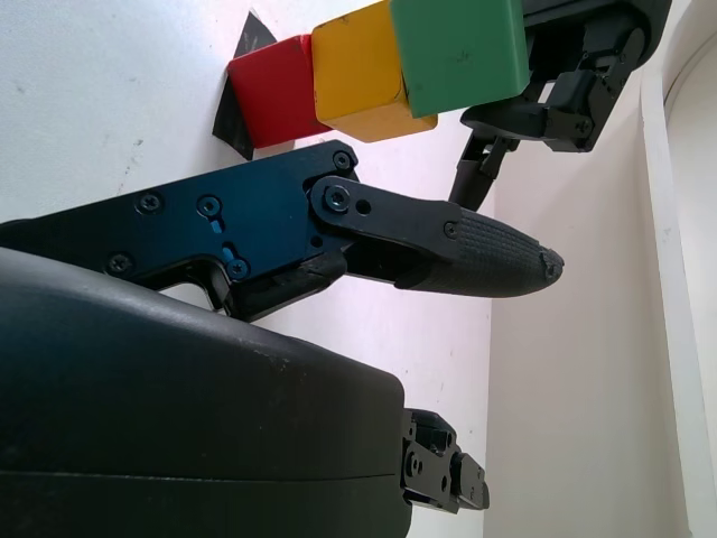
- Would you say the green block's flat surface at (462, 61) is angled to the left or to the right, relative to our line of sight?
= Left.
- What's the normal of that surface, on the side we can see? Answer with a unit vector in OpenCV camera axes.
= [-0.37, 0.52, -0.77]
